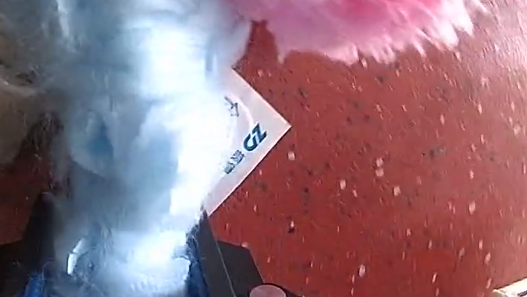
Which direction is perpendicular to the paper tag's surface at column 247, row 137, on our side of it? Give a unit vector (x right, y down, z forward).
[0.36, 0.16, -0.92]

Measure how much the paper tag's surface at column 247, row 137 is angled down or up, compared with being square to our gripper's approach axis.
13° up

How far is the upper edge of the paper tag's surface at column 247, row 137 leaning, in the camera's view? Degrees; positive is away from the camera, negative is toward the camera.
-9

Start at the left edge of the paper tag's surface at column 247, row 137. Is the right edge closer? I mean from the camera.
No

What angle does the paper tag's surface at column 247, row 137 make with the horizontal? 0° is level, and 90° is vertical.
2°

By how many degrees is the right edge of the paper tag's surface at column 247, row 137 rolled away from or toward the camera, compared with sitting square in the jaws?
3° away

